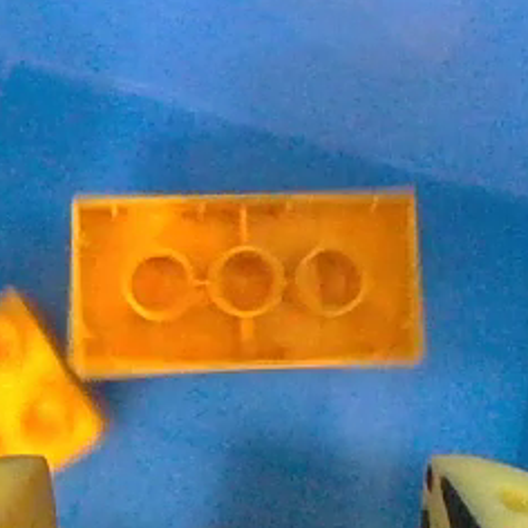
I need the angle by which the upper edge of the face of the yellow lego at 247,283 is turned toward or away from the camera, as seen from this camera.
4 degrees away.
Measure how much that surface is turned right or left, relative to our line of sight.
3 degrees right.
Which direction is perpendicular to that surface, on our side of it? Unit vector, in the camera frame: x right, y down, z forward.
(0.07, -0.09, -0.99)
